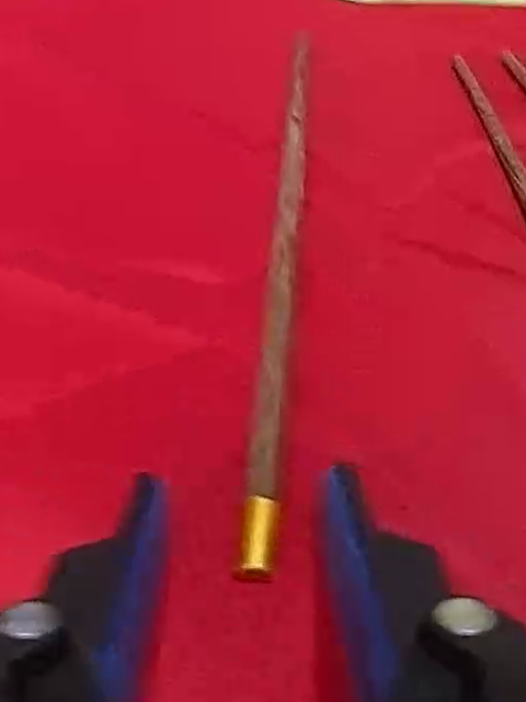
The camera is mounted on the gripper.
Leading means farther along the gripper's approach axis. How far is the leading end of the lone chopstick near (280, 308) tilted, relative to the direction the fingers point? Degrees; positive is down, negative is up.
-32

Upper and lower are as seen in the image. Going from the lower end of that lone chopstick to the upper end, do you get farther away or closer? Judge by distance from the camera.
farther away

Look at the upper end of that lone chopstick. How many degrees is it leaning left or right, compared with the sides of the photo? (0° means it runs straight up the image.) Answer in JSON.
{"direction": "right", "degrees": 5}

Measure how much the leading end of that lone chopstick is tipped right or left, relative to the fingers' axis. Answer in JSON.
{"direction": "right", "degrees": 8}

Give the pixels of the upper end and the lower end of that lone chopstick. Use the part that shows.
(303, 36) and (251, 580)

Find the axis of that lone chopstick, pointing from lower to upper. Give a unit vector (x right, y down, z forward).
(0.09, -0.75, 0.66)

